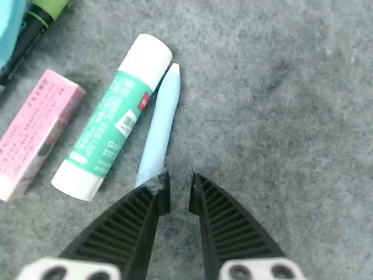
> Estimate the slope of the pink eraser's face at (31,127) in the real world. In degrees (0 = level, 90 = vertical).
4 degrees.
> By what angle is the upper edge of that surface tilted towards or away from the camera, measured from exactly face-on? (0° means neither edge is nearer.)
Away by 6 degrees.
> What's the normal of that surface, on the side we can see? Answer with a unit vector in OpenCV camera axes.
x=0.19, y=-0.06, z=-0.98
